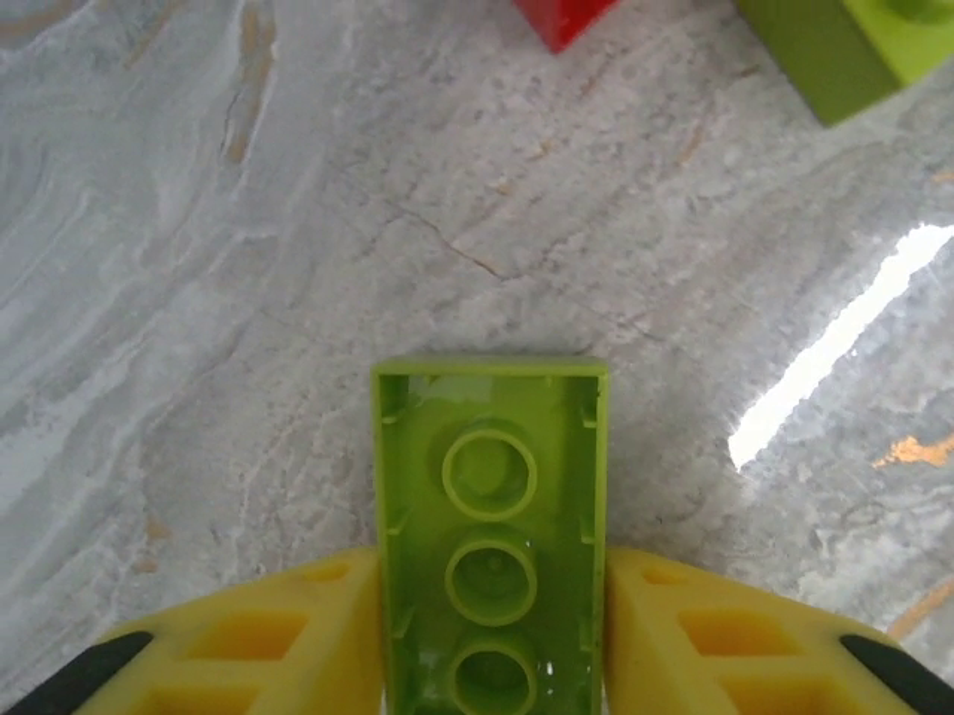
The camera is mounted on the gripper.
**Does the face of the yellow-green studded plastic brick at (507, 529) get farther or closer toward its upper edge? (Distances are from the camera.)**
closer

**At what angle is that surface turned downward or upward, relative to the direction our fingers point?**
18° up

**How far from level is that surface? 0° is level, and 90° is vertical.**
1°

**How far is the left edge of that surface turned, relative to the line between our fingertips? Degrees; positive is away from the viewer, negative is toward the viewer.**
7

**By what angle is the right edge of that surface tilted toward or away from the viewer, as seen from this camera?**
6° toward

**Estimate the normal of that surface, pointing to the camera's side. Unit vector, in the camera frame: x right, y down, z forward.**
x=-0.15, y=0.14, z=-0.98

